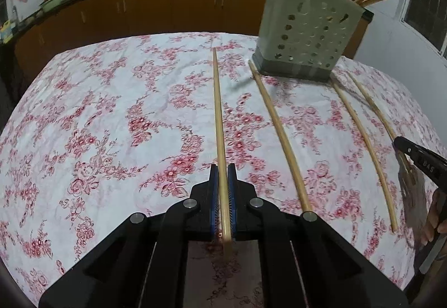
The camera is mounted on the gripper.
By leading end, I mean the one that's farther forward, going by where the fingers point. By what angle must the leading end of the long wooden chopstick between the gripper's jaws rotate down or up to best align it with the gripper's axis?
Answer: Turn it down by 32°
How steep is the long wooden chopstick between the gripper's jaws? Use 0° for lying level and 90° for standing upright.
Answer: 4°
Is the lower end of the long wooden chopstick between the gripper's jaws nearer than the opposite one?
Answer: Yes
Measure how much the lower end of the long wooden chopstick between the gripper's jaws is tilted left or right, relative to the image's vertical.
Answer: Right by 4°
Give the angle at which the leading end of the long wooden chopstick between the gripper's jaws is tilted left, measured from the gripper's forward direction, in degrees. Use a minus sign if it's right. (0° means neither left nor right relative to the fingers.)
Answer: 4
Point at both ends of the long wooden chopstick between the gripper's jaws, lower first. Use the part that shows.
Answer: 229,258 and 214,47
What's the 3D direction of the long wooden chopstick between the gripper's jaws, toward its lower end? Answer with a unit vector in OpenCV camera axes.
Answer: x=0.07, y=0.83, z=-0.55
